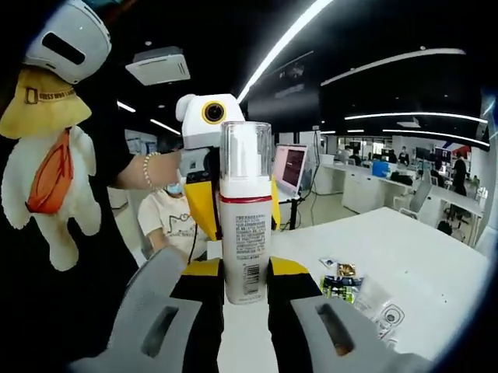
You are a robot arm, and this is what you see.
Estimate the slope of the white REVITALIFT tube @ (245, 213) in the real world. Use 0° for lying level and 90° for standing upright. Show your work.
Ends: lower (245, 303); upper (246, 122)
Axis, upper to lower (right, down, forward): (-0.01, 0.99, 0.12)
Up: (-0.01, -0.97, -0.23)
Result: 83°
